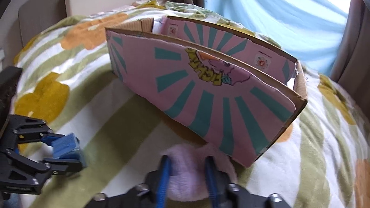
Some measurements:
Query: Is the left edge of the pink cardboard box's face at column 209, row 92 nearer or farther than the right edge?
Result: farther
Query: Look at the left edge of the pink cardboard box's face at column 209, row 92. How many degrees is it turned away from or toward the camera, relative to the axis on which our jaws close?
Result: away by 39°
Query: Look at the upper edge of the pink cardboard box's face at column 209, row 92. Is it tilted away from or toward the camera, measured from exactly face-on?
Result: toward
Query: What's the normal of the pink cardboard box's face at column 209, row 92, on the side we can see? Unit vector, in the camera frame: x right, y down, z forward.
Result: (-0.63, 0.45, -0.63)
